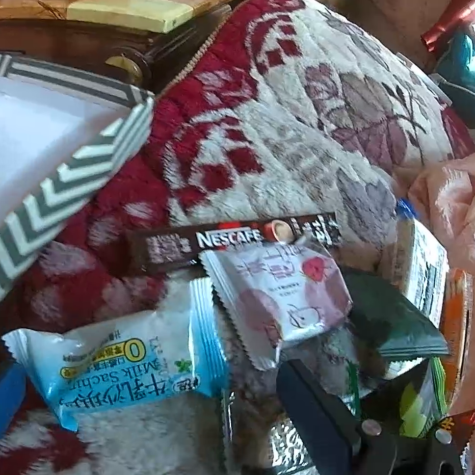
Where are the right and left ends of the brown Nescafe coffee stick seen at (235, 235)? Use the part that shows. (337, 218) and (131, 254)
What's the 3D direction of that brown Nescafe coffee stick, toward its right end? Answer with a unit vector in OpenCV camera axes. [0.86, -0.16, 0.49]
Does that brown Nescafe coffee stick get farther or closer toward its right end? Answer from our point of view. farther
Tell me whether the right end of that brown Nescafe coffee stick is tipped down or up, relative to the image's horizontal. up
